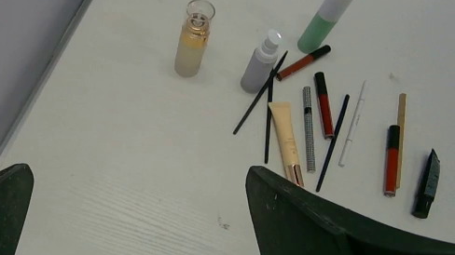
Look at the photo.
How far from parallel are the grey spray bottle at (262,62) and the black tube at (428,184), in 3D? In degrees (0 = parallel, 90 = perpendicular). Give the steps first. Ends: upper (277,31); lower (247,92)
Axis, lower to upper (right, down, forward): x=0.24, y=-0.50, z=-0.83
Other ends: upper (437,150); lower (419,218)
Other axis, lower to upper: x=0.42, y=-0.77, z=0.48
Result: 85°
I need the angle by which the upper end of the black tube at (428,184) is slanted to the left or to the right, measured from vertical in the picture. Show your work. Ends: upper (437,150); lower (419,218)
Result: right by 15°
